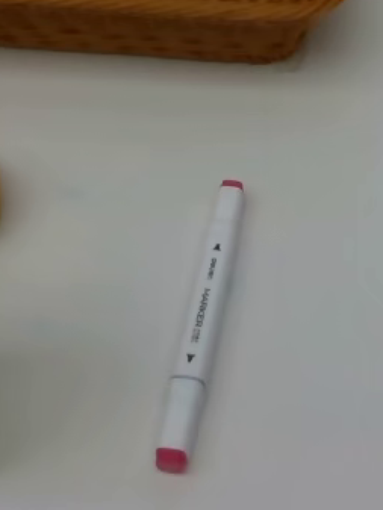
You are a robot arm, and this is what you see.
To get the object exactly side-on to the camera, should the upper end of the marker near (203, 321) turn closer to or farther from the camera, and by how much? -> Turn it 34 degrees closer to the camera.
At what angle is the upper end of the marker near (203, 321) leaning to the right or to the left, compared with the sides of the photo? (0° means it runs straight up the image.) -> 13 degrees right.
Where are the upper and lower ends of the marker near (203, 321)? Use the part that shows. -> (235, 180) and (169, 472)
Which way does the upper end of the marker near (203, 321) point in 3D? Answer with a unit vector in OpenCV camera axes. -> x=0.19, y=-0.78, z=0.60
